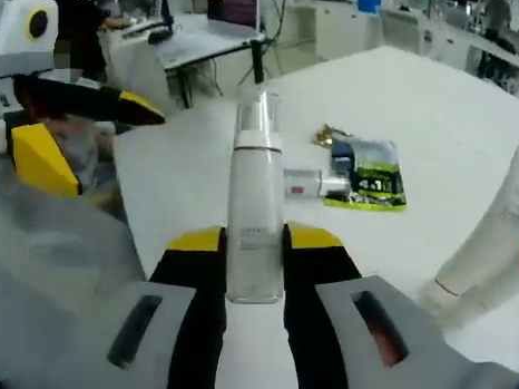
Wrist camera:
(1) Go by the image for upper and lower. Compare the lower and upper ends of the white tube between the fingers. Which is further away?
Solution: Upper
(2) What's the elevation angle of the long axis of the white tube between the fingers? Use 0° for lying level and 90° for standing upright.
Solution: 25 degrees
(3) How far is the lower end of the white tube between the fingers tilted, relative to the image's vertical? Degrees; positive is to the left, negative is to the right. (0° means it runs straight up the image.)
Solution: 2
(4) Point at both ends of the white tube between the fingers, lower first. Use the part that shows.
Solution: <252, 303> and <258, 92>
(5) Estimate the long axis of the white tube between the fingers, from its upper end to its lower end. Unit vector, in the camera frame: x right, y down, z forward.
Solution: (-0.02, 0.96, -0.27)
